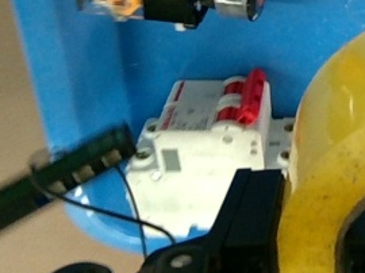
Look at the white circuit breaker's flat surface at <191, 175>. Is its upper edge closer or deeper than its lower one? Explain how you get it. Normal (right, down, forward): x=-0.26, y=0.65, z=-0.72
Result: Closer
